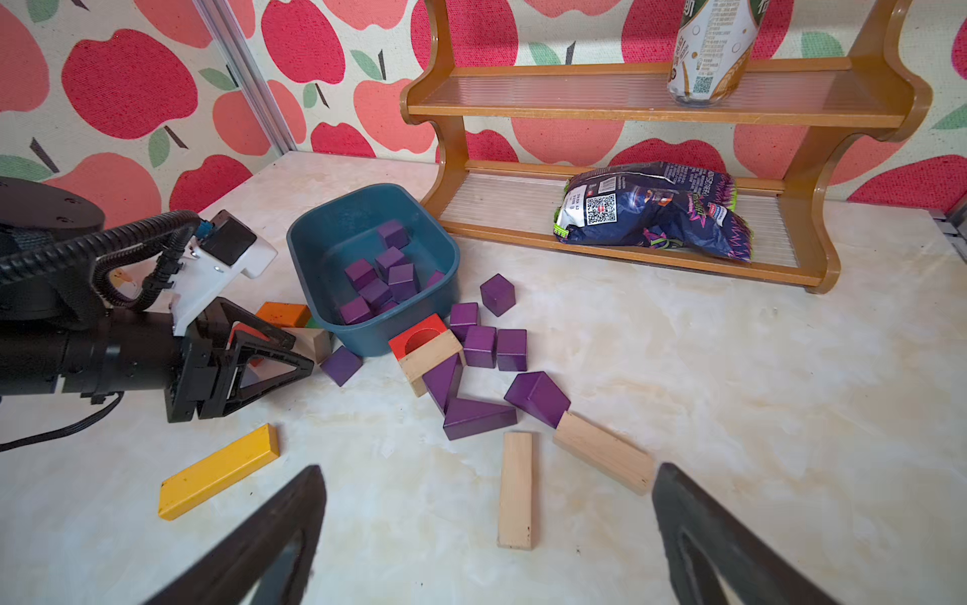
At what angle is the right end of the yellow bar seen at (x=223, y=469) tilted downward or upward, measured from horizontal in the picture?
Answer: 30° upward
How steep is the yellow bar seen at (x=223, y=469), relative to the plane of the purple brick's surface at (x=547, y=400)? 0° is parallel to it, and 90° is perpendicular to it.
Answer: 16°
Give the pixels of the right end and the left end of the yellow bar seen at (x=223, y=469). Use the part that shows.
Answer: (x=278, y=436) and (x=156, y=508)
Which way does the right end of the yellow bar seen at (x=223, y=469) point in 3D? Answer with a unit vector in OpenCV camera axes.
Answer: (0.85, -0.45, 0.28)
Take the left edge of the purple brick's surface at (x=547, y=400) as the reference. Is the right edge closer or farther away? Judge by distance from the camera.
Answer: farther away
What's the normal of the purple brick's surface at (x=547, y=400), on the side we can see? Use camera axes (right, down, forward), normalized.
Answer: (0.46, -0.26, -0.85)
